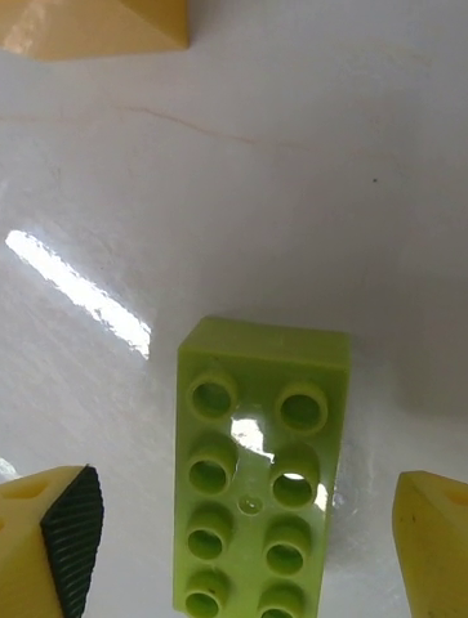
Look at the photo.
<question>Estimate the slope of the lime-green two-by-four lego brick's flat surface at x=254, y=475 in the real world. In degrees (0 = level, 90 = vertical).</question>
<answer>1 deg</answer>
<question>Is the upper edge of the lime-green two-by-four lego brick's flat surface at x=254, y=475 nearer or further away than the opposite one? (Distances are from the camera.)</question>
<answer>Nearer</answer>
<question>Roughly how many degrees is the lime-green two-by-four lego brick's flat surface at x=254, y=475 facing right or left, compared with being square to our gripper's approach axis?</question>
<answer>9 deg left</answer>
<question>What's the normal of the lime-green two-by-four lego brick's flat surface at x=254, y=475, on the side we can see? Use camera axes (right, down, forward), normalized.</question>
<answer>[-0.17, 0.29, -0.94]</answer>
